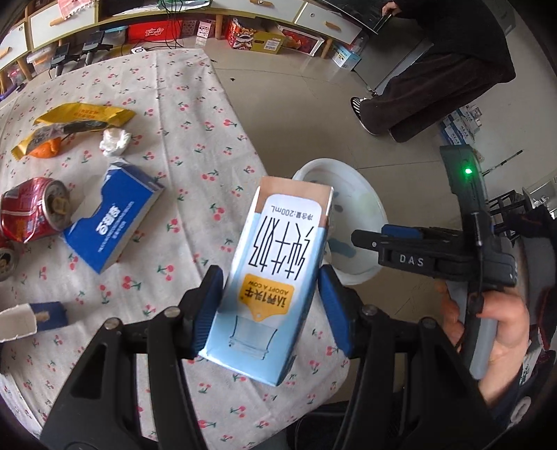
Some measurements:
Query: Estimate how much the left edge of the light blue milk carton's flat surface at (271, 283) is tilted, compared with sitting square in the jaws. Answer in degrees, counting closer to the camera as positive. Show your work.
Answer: Normal (right, down, forward): [-0.10, -0.38, -0.92]
Line between the fingertips: [1.00, 0.01, 0.05]
Result: -9
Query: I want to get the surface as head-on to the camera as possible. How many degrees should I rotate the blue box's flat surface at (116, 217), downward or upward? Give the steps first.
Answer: Normal (right, down, forward): [0.40, -0.29, -0.87]
Result: Turn it down by 20 degrees
